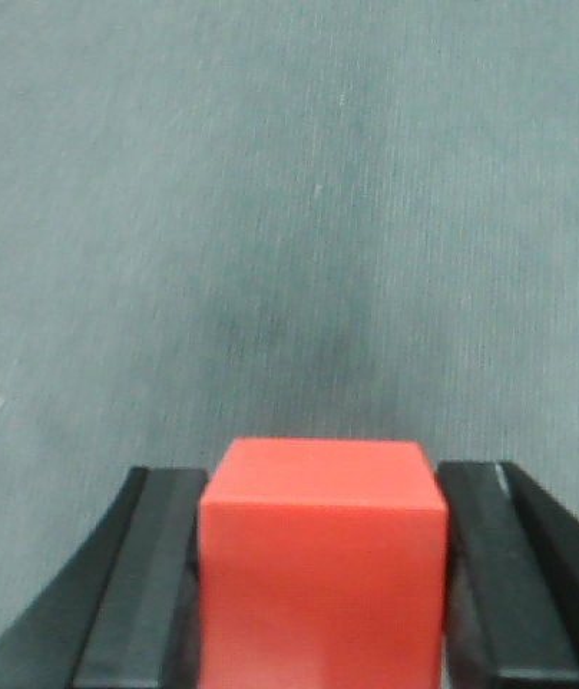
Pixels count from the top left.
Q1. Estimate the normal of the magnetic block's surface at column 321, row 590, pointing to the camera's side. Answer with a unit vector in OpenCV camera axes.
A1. x=-0.07, y=0.24, z=-0.97

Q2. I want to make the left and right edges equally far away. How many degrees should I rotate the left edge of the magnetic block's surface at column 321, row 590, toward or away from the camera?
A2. turn it 1 degree toward the camera

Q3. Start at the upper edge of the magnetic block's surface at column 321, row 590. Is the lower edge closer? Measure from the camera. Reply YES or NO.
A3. NO

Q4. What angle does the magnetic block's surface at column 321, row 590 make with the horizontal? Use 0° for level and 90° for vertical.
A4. 26 degrees

